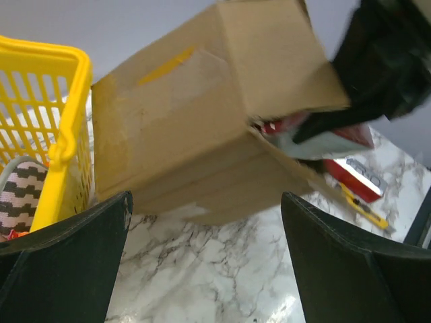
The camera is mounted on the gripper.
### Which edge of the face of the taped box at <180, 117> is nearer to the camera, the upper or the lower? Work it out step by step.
Normal (right, down, forward): x=-0.50, y=-0.29, z=-0.82
Result: The lower edge

